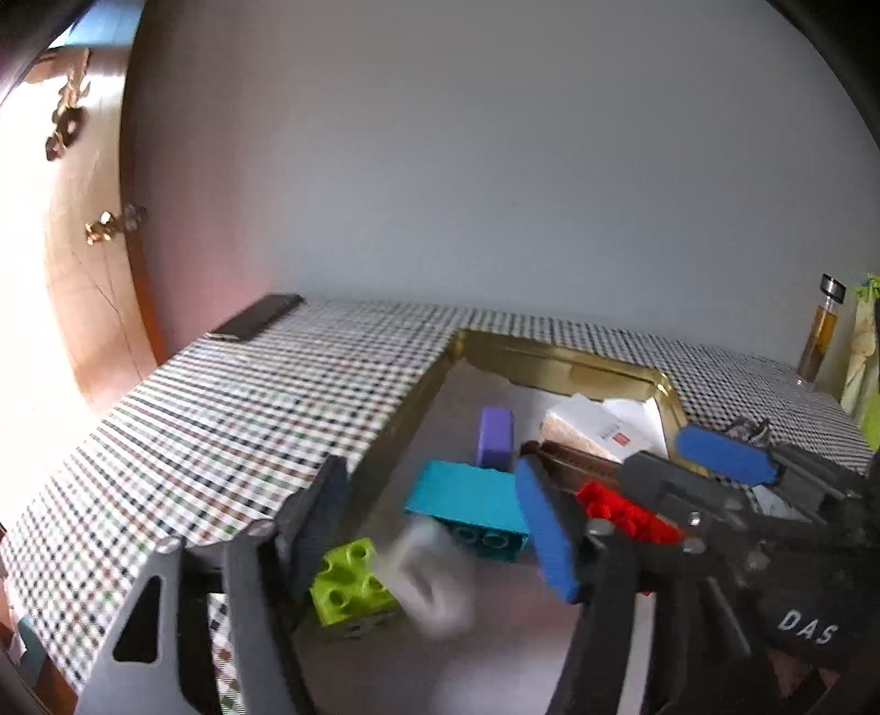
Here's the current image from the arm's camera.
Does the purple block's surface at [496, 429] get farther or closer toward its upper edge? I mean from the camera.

farther

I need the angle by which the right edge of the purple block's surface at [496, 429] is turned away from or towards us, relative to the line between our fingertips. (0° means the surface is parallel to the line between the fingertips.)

0°

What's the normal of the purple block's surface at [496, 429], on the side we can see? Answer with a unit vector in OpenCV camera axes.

(0.03, -0.85, -0.52)

